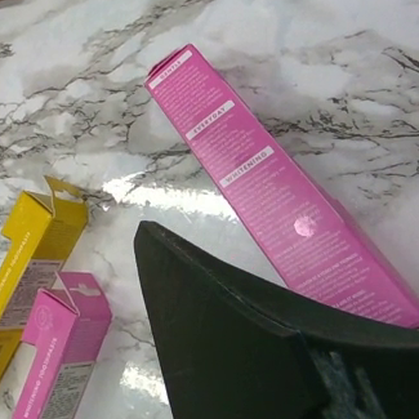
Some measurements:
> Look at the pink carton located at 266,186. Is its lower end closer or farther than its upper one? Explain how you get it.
Ends: lower 391,339; upper 162,60
Axis, upper to lower (right, down, forward): [0.52, 0.78, -0.34]
Result: closer
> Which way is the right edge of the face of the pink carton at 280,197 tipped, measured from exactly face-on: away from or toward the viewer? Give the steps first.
Normal (right, down, forward): [-0.36, -0.15, -0.92]
Result: toward the viewer
